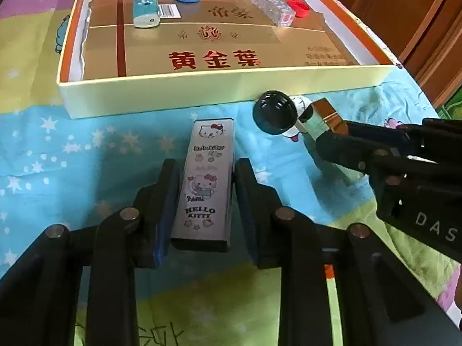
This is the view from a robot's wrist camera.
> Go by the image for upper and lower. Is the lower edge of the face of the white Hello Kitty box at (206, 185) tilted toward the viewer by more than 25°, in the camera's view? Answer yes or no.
yes
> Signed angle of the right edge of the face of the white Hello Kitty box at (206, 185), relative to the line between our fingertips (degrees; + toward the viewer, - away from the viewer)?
6
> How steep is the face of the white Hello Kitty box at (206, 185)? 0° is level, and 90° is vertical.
22°
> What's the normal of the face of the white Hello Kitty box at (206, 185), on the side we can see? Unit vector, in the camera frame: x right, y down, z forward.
x=-0.04, y=-0.62, z=-0.78
